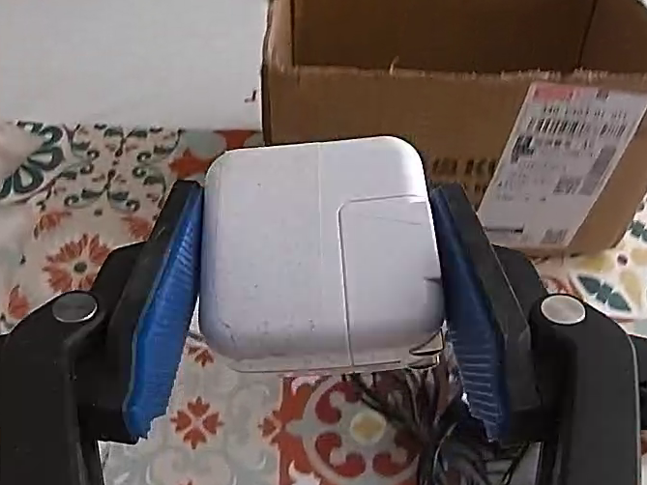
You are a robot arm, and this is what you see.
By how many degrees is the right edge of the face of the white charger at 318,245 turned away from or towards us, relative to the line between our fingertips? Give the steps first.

Normal (right, down, forward): x=-0.08, y=-0.40, z=-0.91
Line between the fingertips: x=1.00, y=0.00, z=0.02
Result: Towards by 6°.

